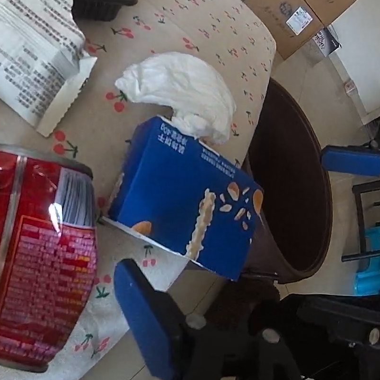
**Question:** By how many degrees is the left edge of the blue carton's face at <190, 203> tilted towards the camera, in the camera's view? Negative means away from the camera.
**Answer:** 37

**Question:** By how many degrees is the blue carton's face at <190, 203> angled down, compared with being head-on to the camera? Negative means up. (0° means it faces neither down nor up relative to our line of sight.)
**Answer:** 0

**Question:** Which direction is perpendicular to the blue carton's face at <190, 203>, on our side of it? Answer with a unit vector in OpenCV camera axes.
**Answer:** x=0.59, y=-0.04, z=-0.80

